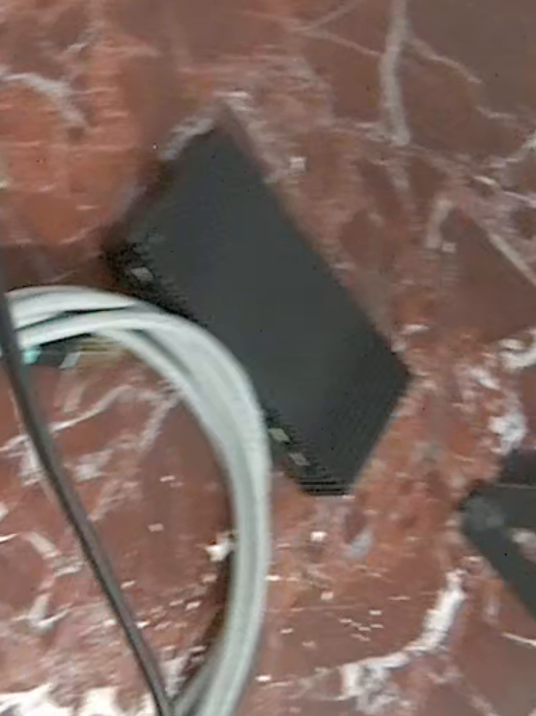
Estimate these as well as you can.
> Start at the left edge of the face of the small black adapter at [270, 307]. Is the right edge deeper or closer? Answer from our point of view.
deeper
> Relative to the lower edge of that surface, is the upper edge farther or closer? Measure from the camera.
farther
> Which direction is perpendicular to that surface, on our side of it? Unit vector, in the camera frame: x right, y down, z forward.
[0.61, -0.09, -0.78]
